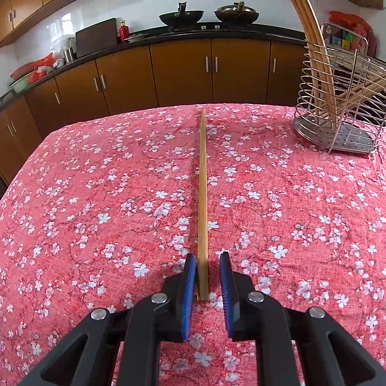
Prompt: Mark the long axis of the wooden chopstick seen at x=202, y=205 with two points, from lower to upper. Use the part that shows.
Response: x=203, y=301 and x=203, y=109

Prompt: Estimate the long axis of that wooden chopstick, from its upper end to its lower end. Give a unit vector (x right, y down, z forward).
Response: x=-0.03, y=0.72, z=-0.69

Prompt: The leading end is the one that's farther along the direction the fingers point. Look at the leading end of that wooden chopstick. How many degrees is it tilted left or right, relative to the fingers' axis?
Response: 1° left

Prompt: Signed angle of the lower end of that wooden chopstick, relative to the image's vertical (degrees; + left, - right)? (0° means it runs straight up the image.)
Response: 0

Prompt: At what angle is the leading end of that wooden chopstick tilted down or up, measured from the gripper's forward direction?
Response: 35° up

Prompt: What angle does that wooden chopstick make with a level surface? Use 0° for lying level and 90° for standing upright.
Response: 1°

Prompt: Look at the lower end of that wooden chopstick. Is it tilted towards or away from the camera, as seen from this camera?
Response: towards the camera

